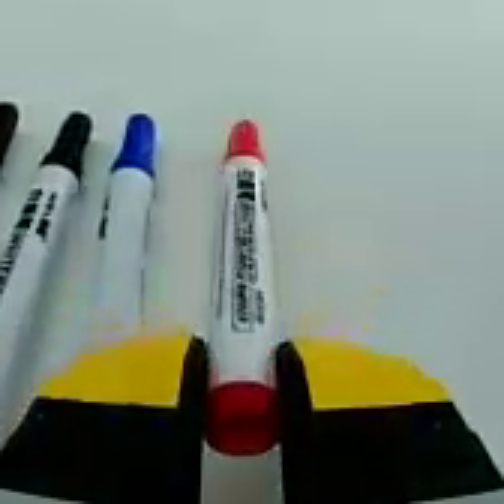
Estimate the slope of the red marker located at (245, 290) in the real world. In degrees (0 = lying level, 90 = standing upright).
14 degrees.
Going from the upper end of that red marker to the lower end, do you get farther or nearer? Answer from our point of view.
Nearer.
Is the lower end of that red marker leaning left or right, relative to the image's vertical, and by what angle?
0 degrees.
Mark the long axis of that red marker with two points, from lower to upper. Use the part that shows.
(245, 457) and (244, 121)
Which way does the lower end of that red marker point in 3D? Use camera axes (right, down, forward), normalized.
x=0.01, y=0.53, z=-0.85
